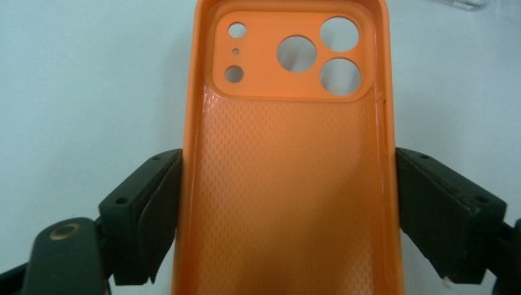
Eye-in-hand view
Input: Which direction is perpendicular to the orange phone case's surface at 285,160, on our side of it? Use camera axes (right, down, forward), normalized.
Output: [-0.02, -0.18, -0.98]
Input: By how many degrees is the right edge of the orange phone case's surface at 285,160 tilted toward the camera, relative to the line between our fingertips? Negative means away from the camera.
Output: 1
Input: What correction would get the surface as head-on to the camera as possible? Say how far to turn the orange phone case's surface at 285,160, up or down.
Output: turn it down by 8 deg
